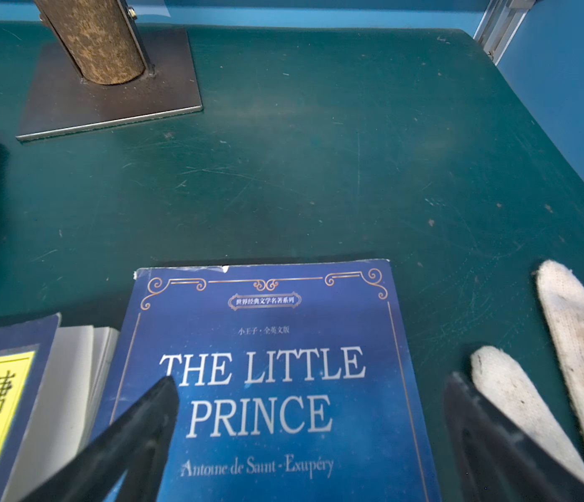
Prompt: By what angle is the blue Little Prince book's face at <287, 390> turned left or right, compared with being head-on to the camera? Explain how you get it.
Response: Normal (right, down, forward): x=0.04, y=-0.53, z=-0.85
Result: Right by 1 degree.

